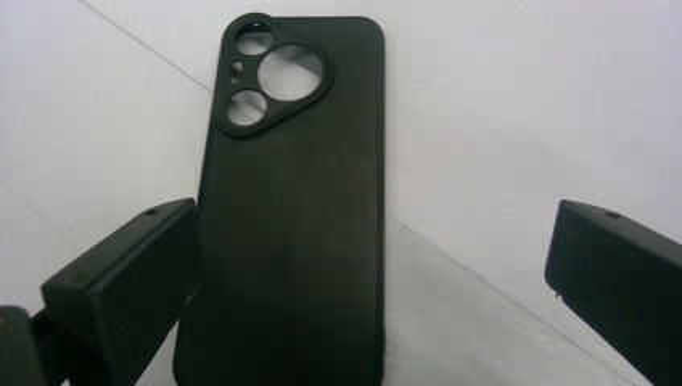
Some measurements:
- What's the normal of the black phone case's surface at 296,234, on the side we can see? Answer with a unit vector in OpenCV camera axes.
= x=-0.03, y=-0.25, z=-0.97
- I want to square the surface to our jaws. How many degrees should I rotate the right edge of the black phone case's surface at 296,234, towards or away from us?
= Turn it 2 degrees away from us
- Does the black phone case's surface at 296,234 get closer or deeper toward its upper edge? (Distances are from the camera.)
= Deeper
